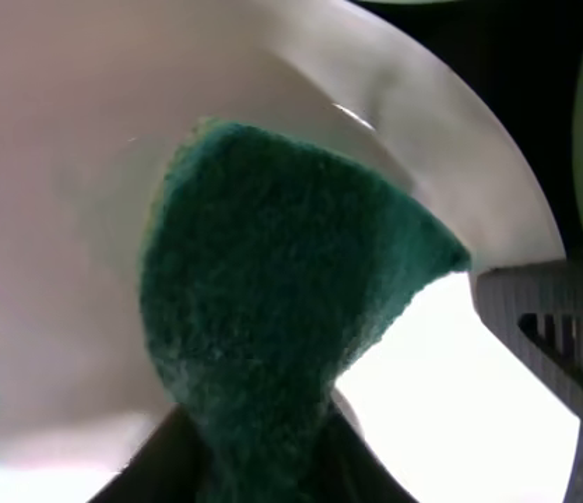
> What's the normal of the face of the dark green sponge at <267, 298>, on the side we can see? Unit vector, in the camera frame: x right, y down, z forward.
[0.21, -0.03, -0.98]
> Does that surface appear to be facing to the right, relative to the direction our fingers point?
Yes.
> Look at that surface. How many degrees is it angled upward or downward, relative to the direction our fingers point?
Upward by 28°.
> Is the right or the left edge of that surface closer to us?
The left edge.
